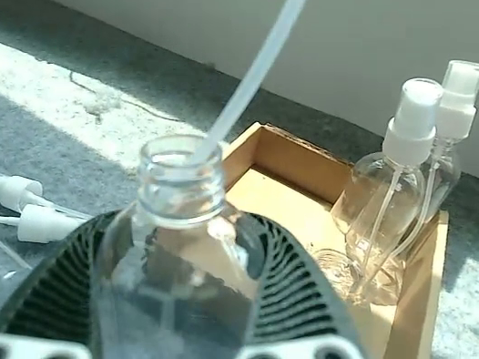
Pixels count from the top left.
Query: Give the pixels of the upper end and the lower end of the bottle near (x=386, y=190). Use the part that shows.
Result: (x=426, y=79) and (x=348, y=299)
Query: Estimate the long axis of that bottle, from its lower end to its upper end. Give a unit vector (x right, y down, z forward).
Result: x=0.01, y=-0.69, z=-0.72
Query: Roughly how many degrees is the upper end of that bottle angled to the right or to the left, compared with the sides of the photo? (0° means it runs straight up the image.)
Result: To the right by 19 degrees.
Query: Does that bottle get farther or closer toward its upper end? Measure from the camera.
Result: Closer.
